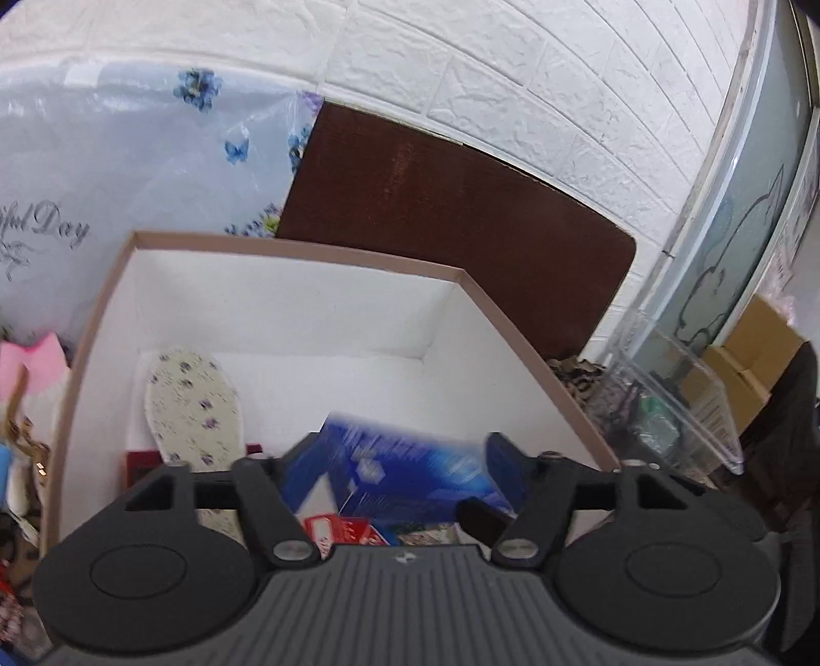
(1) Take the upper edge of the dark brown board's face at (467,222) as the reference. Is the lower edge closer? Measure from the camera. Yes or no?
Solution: no
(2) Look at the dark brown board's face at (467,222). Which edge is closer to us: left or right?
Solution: left
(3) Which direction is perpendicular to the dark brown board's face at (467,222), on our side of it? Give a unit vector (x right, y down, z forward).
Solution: (0.41, 0.56, -0.72)
